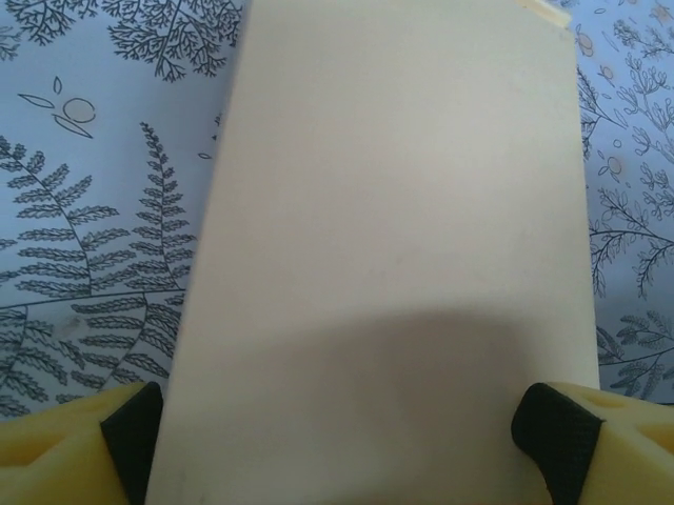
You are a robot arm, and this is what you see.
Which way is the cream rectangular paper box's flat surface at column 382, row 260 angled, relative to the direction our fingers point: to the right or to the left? Right.
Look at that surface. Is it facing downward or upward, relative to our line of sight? Up.
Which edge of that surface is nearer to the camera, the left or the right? Left.
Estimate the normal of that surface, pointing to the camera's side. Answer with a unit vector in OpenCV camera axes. (0.31, -0.18, -0.93)
